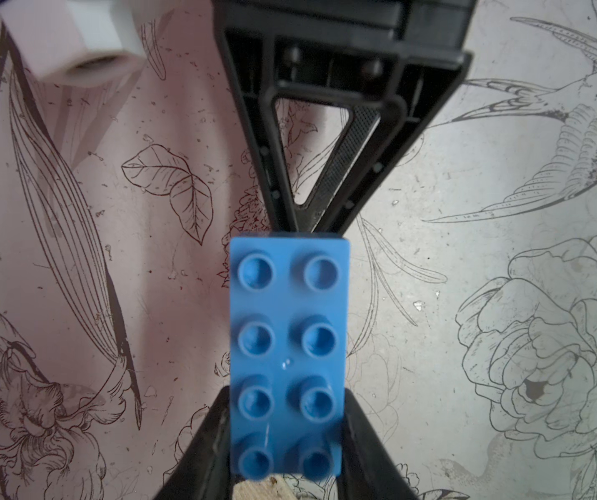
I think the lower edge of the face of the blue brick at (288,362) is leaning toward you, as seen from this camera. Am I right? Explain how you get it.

Normal (right, down, forward): x=0.03, y=0.10, z=-0.99
Result: No.

